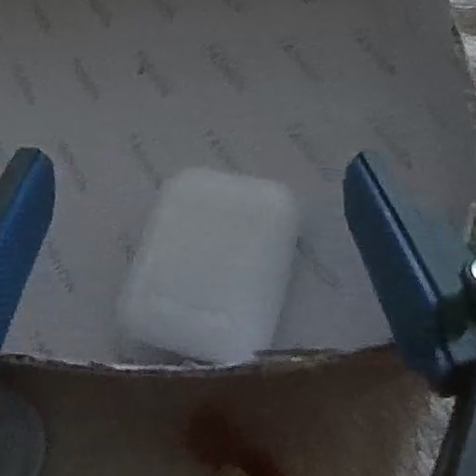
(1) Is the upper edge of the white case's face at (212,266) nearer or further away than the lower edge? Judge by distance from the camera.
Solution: Further away
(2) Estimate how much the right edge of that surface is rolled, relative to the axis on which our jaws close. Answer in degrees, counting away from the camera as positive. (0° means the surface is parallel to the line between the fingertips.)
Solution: -14
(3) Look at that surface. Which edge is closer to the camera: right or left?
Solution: Right
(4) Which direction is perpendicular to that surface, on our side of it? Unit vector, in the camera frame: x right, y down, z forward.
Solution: [-0.18, -0.29, -0.94]
